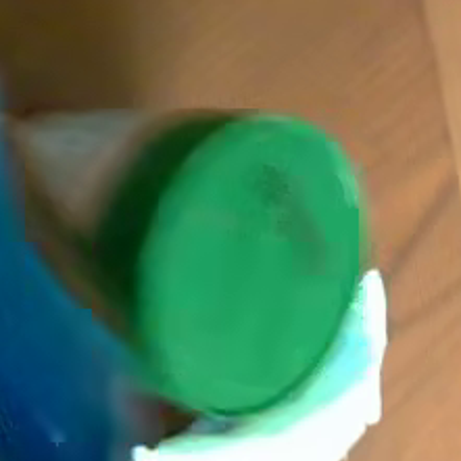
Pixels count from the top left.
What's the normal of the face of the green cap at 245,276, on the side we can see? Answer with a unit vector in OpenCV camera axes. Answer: x=0.63, y=0.13, z=-0.76
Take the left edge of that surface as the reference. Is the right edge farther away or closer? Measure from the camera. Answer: Farther away
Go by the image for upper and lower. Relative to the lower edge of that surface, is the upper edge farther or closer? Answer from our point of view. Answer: Closer
